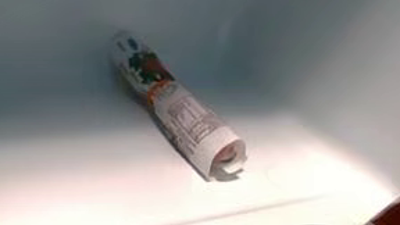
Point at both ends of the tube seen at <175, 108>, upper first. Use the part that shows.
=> <113, 39> and <237, 178>
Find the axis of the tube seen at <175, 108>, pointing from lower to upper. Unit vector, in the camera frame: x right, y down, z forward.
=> x=-0.55, y=-0.59, z=0.59
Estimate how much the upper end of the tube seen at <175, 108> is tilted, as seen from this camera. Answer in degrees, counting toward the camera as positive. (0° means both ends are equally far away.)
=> -39
